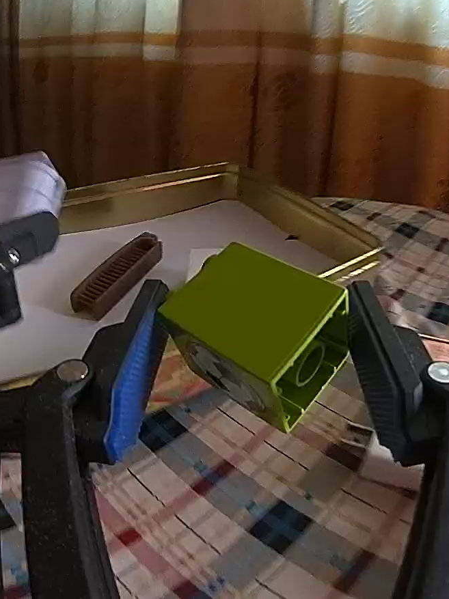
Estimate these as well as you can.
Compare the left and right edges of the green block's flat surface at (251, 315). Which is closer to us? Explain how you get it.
Normal (right, down, forward): [-0.20, -0.62, -0.76]
Result: Right.

